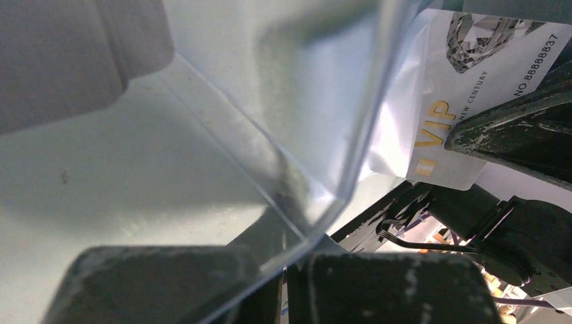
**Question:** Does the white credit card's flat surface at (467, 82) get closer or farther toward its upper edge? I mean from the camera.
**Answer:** closer

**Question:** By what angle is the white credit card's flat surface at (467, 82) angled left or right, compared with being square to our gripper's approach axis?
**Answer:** left by 26°

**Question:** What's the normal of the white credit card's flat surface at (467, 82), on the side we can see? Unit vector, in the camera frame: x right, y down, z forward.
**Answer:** [-0.43, 0.57, -0.70]

